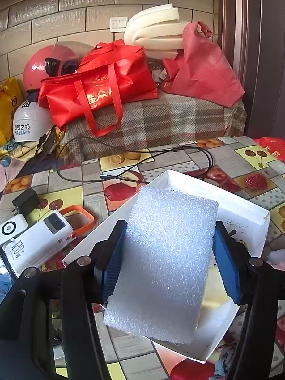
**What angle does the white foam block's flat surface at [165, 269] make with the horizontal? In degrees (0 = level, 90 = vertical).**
24 degrees

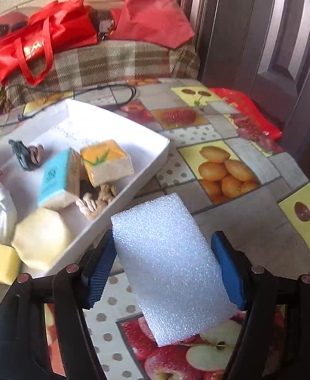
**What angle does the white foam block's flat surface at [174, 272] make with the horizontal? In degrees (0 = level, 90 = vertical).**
10 degrees

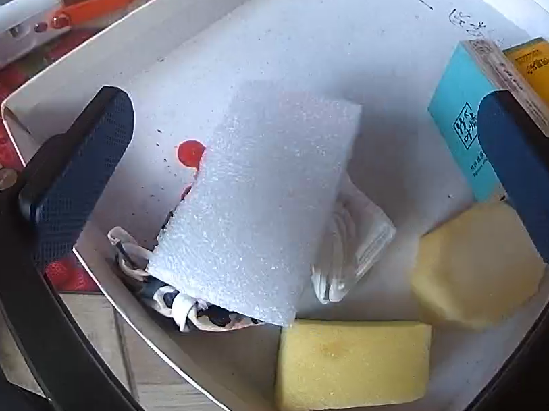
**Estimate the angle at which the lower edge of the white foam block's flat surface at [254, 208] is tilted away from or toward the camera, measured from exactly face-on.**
16 degrees toward

